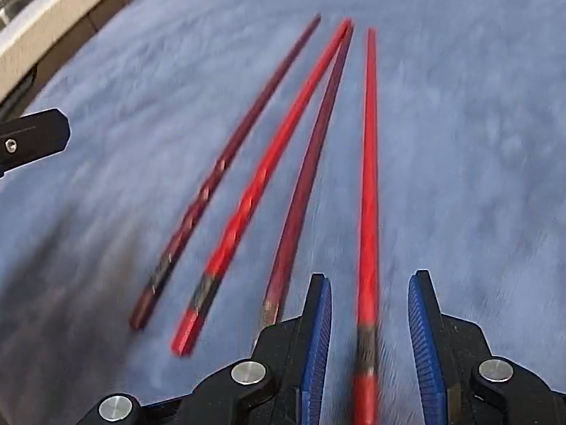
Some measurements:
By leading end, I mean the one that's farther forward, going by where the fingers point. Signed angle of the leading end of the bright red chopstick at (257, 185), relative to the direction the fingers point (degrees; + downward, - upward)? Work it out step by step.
Ends: upper (347, 20); lower (178, 355)
Axis, lower to upper (right, down, forward): x=0.37, y=-0.82, z=0.44
Fingers: x=0.18, y=-0.33, z=0.93
Result: -40
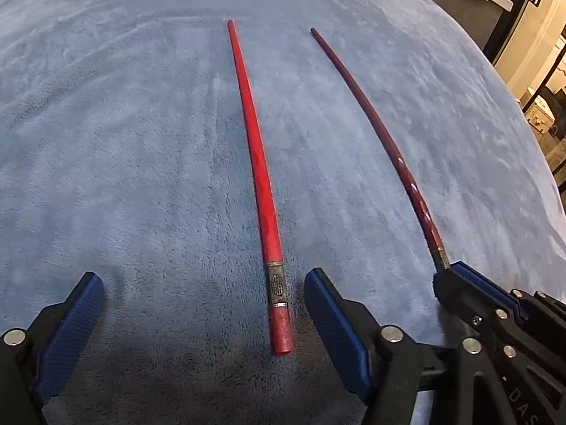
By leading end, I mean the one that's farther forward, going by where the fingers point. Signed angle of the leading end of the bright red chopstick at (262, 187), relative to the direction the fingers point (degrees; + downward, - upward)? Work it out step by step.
Ends: upper (229, 20); lower (283, 355)
Axis, lower to upper (right, down, forward): x=-0.16, y=-0.89, z=0.42
Fingers: x=-0.26, y=-0.34, z=0.91
Result: -44
